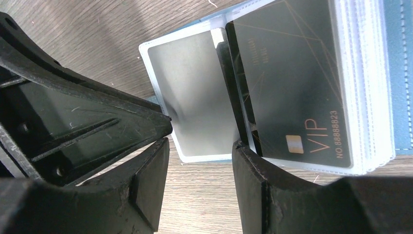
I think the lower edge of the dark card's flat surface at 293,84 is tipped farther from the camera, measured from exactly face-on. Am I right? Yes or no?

Yes.

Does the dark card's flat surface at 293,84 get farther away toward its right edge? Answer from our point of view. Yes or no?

No.

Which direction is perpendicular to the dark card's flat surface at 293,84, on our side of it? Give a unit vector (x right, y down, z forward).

[-0.64, 0.34, -0.68]

